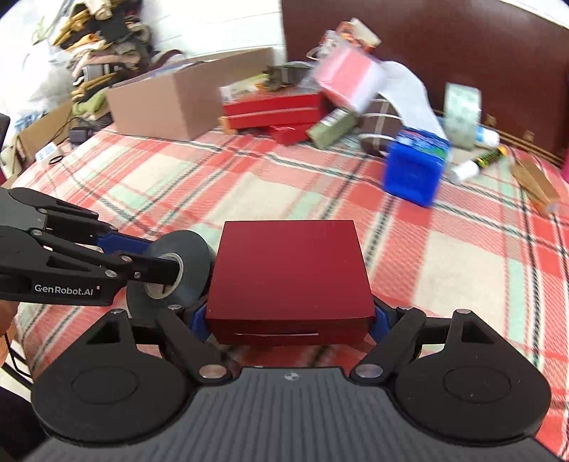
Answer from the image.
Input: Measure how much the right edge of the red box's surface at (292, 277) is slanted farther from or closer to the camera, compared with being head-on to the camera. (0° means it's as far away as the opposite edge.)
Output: 0°
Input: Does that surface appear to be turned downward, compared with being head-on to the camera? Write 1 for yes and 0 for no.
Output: 0
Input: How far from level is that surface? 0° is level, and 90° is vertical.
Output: 6°
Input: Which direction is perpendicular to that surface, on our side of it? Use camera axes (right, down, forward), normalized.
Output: (-0.02, -0.71, -0.71)
